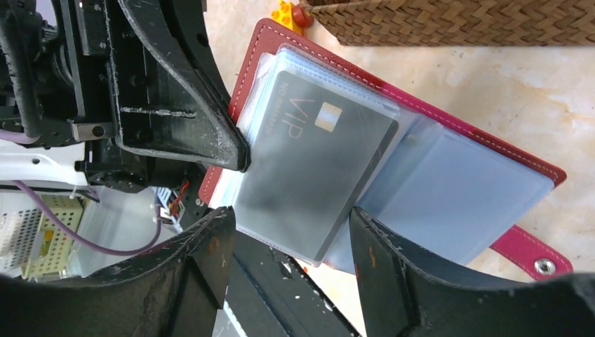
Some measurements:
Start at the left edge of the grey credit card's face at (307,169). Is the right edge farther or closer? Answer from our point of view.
closer
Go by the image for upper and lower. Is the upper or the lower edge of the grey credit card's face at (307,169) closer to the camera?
the upper edge
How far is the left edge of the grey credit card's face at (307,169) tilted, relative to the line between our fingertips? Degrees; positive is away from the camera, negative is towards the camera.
17
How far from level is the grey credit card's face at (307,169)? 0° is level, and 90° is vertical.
35 degrees
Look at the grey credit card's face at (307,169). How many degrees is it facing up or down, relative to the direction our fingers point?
27 degrees up
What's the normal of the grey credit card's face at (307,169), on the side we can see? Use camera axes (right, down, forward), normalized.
x=-0.28, y=0.36, z=-0.89
